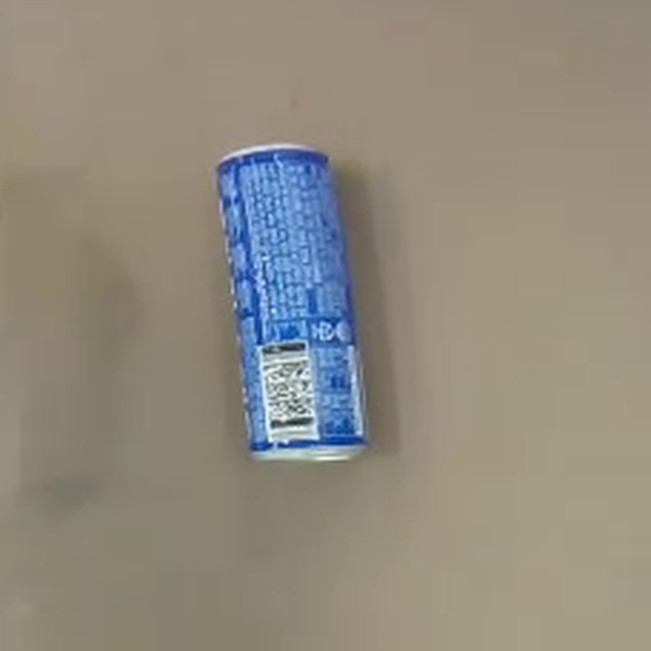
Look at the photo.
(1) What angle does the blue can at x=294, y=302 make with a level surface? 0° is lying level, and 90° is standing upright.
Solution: 0°.
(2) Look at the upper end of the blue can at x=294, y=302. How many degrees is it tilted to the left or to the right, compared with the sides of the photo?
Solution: 7° to the left.
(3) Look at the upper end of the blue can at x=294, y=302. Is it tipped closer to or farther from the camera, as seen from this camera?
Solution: Farther from the camera.
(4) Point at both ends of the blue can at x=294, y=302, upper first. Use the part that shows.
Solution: x=271, y=145 and x=309, y=460
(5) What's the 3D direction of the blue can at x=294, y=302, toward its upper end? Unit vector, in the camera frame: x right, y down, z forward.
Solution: [-0.09, -0.99, 0.14]
